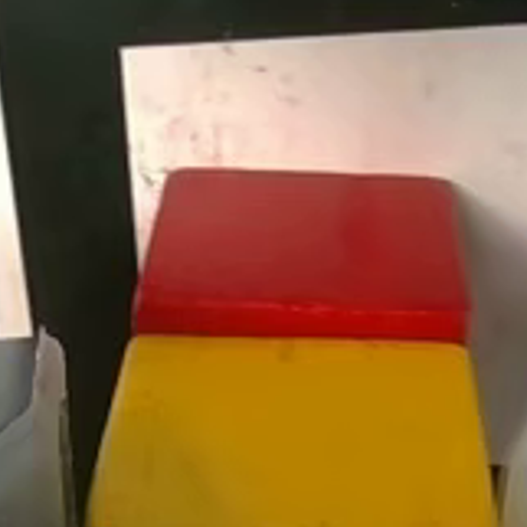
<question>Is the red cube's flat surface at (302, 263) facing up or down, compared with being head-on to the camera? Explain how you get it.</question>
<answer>Normal (right, down, forward): [0.06, -0.90, -0.44]
Result: Up</answer>
